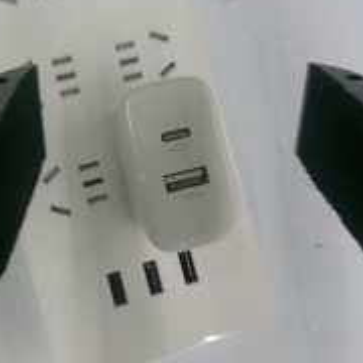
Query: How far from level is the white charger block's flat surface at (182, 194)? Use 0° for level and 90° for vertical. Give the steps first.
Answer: Normal (right, down, forward): x=0.24, y=0.08, z=-0.97
Up: x=0.20, y=0.03, z=-0.98
Result: 3°
